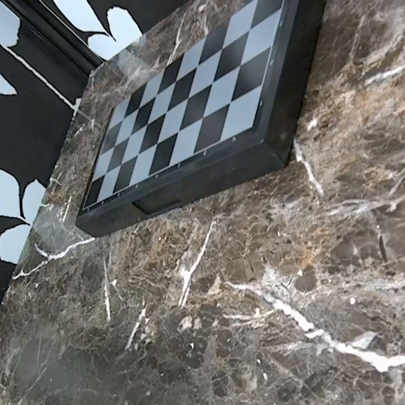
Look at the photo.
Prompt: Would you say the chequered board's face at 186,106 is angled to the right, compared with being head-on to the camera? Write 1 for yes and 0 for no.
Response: 0

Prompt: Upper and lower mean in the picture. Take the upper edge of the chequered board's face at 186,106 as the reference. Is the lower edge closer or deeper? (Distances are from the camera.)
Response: closer

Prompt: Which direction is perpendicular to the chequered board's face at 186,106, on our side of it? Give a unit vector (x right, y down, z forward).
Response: x=-0.71, y=-0.52, z=-0.48

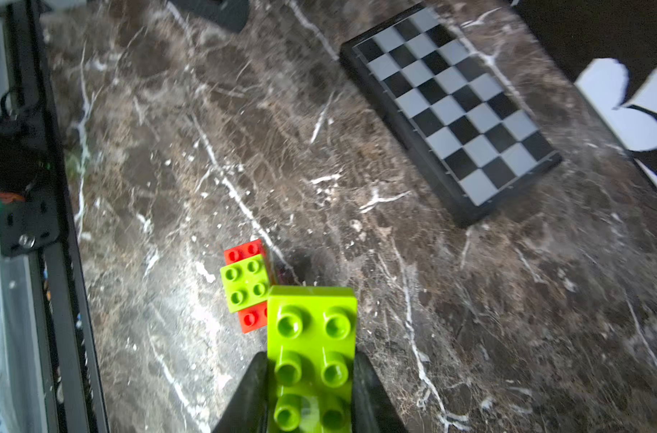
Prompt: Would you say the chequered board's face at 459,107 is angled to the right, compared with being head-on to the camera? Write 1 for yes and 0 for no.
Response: 1

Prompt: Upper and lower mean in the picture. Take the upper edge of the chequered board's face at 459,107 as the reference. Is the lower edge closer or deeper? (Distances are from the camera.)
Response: closer

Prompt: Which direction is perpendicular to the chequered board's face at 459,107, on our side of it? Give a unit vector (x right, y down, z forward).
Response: x=0.07, y=-0.27, z=-0.96

